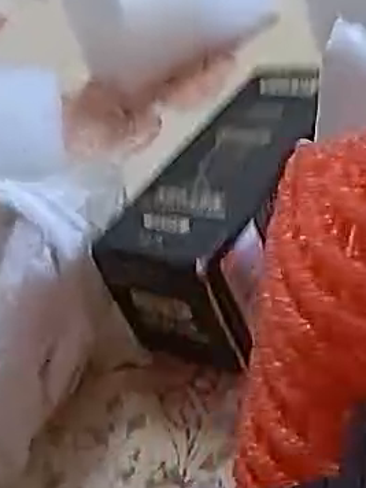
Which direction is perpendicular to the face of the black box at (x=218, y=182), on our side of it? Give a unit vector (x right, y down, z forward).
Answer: x=-0.37, y=-0.74, z=-0.56
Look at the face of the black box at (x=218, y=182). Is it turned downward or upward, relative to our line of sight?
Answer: up
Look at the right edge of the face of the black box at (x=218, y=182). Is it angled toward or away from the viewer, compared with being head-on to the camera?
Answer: toward
